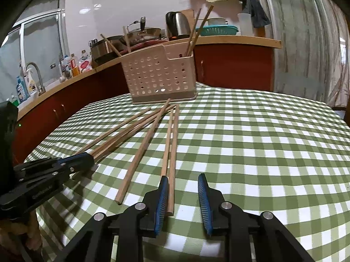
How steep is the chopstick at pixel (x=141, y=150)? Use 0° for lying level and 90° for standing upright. 1°
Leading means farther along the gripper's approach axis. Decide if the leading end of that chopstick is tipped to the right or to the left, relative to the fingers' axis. to the right
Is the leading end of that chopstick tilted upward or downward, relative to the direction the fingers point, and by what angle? upward by 26°
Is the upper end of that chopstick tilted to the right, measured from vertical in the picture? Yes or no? yes
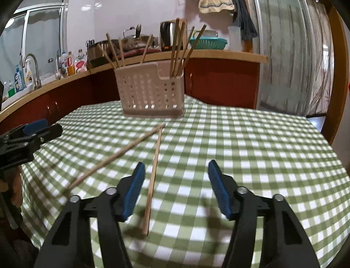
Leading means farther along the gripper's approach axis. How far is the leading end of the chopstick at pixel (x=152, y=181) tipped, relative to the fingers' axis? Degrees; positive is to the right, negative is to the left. 0
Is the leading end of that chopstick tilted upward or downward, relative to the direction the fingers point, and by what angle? upward by 17°
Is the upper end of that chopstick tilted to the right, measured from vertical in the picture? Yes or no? yes
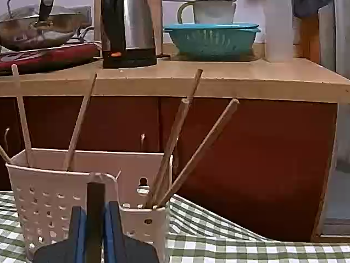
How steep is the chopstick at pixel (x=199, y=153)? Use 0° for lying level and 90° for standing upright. 58°
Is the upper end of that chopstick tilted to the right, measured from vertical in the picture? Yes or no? yes
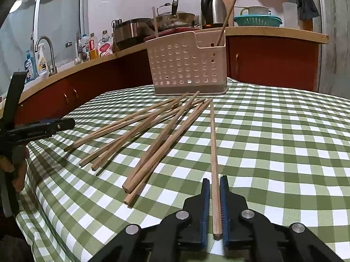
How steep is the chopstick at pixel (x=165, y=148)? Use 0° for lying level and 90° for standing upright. 0°
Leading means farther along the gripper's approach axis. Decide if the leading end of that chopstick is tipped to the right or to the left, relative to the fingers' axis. to the right
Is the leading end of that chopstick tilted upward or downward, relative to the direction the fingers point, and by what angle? upward by 21°
